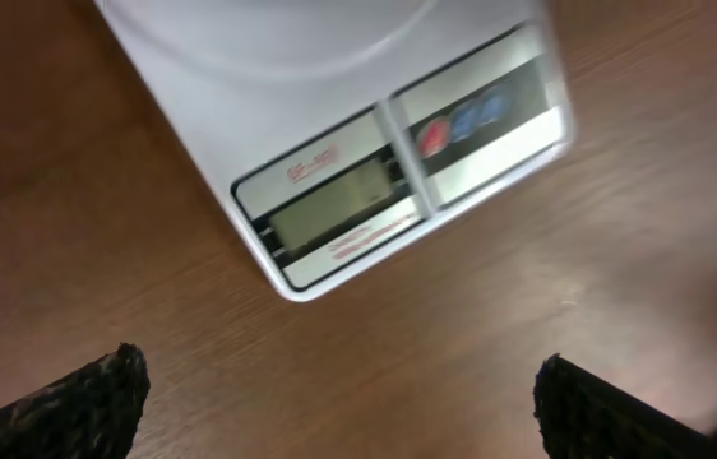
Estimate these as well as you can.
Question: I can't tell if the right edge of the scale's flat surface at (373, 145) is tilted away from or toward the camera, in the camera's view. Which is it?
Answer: away

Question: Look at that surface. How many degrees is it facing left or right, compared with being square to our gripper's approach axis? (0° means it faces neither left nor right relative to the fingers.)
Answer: 13° right

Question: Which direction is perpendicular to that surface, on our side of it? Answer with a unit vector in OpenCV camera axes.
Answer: (0.24, 0.26, -0.93)

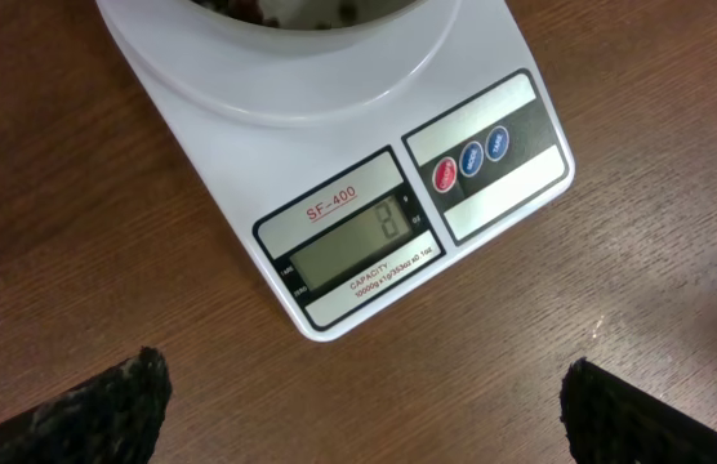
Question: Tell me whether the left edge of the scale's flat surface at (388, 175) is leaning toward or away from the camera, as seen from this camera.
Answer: toward

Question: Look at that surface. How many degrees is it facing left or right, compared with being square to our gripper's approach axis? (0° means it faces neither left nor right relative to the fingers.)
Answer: 14° right

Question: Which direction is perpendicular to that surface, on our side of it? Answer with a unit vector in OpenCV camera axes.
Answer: (0.19, 0.12, -0.97)

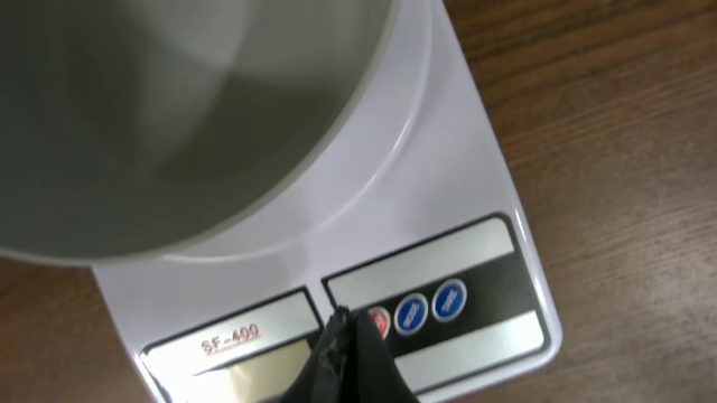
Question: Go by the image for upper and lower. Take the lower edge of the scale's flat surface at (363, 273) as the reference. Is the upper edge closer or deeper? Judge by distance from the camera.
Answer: closer

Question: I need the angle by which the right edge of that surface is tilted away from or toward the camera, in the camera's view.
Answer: 1° toward

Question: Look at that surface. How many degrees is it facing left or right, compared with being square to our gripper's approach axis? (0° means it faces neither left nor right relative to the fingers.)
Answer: 2° left

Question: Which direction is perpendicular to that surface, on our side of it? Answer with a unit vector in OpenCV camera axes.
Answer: (-0.03, 0.13, -0.99)

